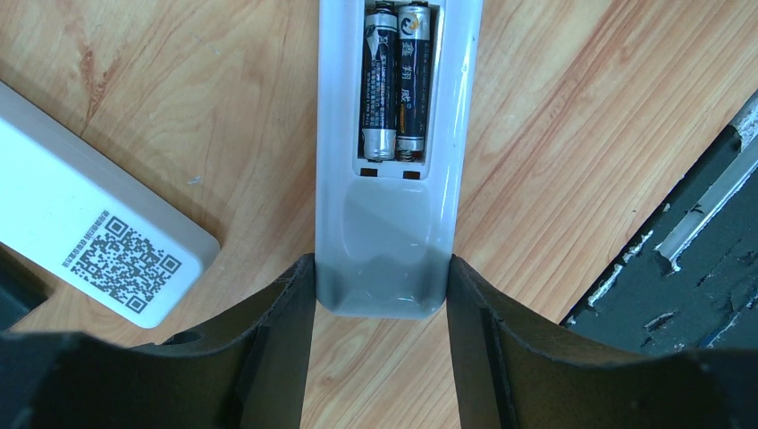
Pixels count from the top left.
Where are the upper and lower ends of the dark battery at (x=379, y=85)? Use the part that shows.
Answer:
(x=380, y=2) and (x=377, y=160)
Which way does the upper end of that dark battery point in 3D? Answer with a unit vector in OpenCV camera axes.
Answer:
[0.02, -0.97, -0.24]
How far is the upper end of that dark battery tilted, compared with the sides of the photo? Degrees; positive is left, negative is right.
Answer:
-1
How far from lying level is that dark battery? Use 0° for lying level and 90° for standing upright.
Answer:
3 deg
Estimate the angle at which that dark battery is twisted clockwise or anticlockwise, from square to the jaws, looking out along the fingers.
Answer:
0 deg
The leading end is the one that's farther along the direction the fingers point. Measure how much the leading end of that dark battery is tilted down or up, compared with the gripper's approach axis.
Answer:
53 deg up
